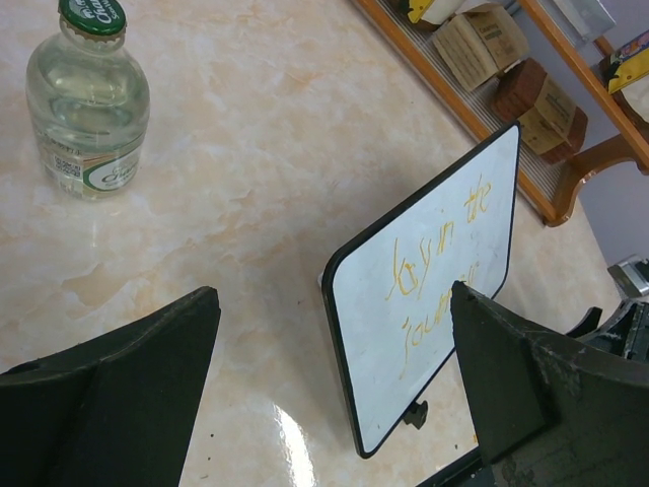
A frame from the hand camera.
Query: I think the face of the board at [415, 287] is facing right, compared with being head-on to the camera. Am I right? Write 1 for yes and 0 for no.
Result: 1
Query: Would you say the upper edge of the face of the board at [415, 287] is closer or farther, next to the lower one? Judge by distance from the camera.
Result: Closer
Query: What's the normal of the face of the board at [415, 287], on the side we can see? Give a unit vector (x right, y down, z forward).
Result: x=0.72, y=0.26, z=-0.64
